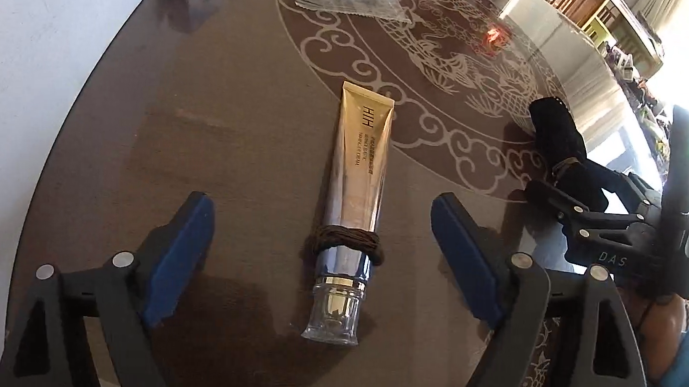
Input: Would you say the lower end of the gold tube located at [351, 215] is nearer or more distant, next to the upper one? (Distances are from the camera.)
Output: Nearer.
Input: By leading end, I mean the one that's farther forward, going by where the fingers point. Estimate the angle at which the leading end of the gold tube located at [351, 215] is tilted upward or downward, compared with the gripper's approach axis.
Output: 30° up.
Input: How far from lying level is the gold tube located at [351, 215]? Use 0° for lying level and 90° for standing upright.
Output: 5°.
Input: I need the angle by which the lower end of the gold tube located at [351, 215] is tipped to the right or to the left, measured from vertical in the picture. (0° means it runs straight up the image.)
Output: 9° left.
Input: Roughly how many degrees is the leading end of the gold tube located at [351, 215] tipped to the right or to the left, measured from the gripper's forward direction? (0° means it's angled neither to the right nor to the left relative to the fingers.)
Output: 13° right.
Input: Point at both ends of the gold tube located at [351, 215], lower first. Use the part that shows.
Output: [328, 343] and [369, 84]
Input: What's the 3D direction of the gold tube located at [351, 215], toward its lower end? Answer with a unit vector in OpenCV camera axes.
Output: (-0.14, 0.85, -0.50)
